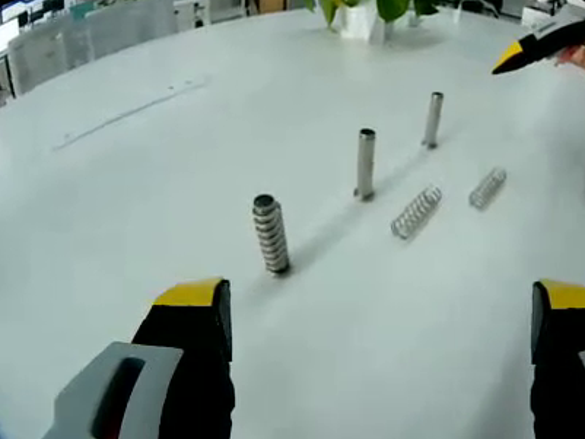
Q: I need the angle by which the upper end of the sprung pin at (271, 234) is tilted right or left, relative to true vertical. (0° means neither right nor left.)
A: Right by 2°.
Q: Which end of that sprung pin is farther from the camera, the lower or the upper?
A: Lower.
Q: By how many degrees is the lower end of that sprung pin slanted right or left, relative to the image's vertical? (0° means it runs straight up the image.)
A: Right by 11°.
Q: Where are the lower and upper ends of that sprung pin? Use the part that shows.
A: (279, 273) and (264, 194)
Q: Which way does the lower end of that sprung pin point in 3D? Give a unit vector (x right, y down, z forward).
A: (0.07, 0.72, 0.69)
